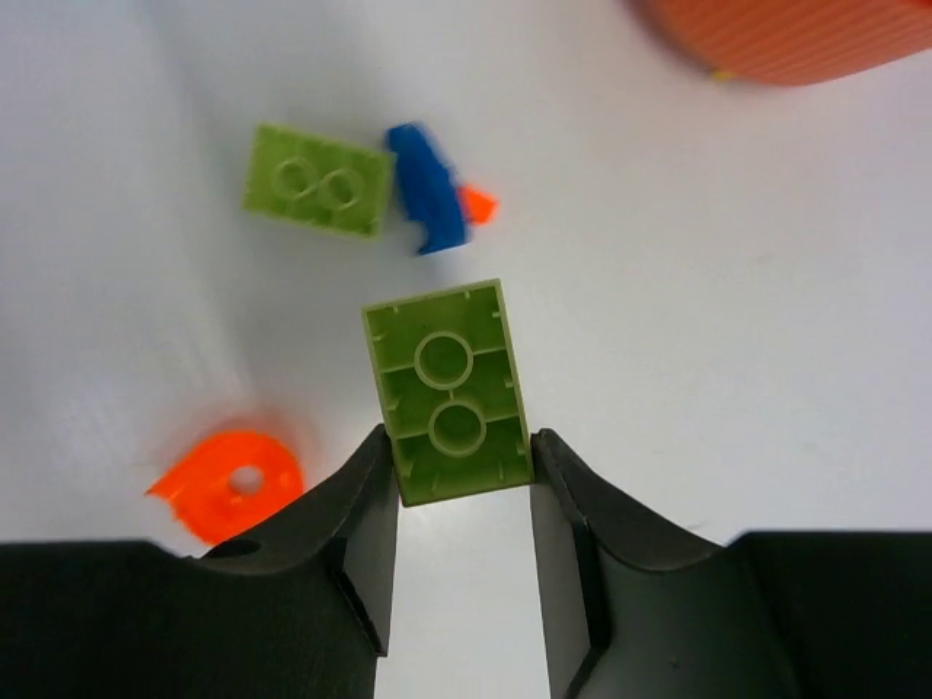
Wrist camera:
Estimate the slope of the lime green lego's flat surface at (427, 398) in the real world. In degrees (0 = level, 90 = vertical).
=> 13°
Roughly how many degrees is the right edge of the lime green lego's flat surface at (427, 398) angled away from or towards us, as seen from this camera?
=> Towards by 5°
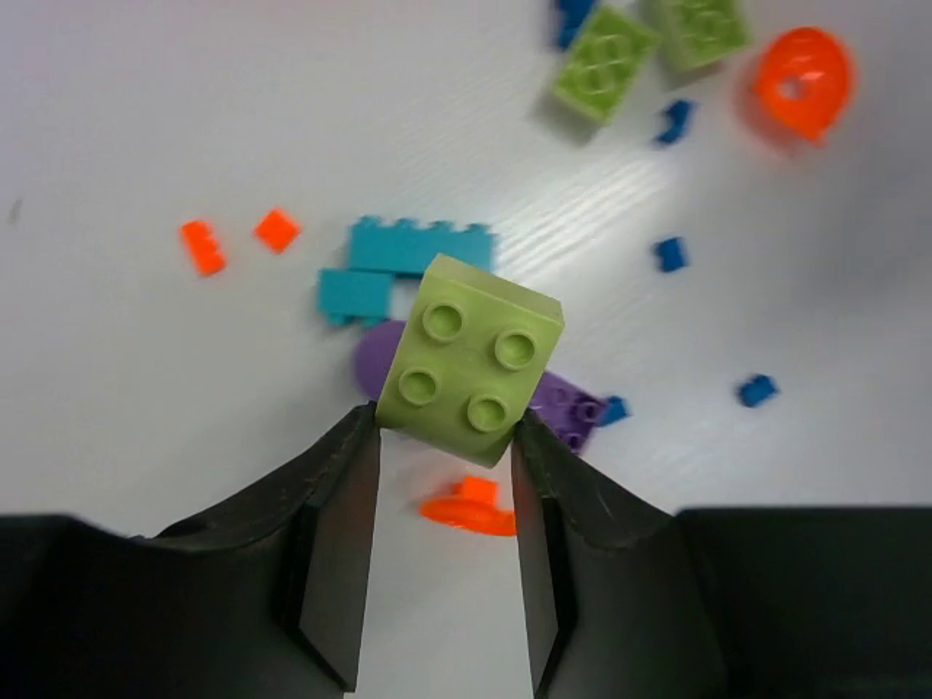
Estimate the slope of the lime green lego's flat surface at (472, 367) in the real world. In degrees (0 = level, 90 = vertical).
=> 20°
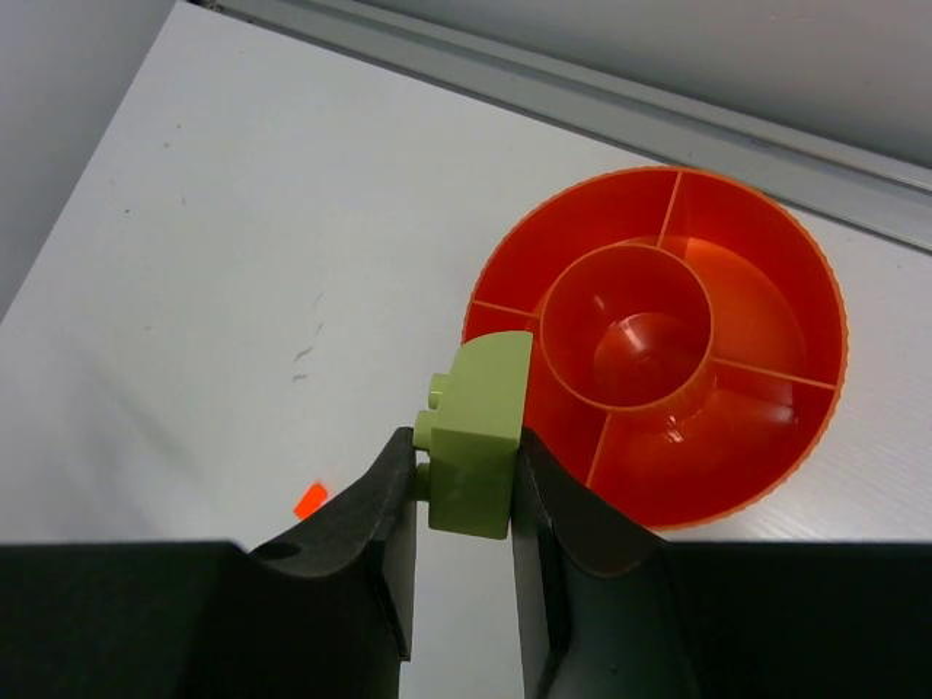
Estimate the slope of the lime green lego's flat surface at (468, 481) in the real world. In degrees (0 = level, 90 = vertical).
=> 40°
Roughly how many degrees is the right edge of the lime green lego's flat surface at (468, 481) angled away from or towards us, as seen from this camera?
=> Towards by 9°
